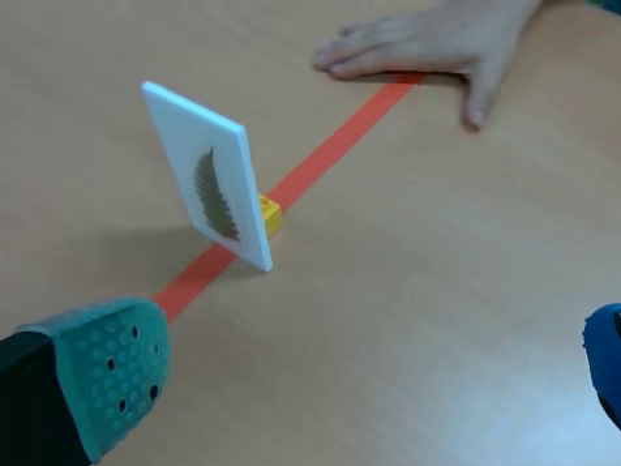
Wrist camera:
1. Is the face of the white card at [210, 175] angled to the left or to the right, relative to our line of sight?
left
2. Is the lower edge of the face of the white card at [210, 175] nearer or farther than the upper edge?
farther
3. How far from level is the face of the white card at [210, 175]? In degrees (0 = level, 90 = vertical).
86°
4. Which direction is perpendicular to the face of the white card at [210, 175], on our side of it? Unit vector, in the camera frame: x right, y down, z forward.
[-0.59, 0.63, -0.50]
